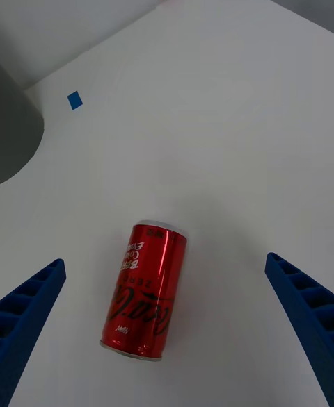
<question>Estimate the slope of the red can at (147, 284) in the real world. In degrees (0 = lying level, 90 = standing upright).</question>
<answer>1°</answer>
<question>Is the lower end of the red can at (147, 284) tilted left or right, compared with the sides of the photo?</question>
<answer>left</answer>
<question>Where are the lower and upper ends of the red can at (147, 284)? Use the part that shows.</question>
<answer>(133, 357) and (159, 222)</answer>
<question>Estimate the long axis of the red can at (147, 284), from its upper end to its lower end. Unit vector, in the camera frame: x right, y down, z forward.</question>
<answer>(-0.17, 0.92, -0.35)</answer>
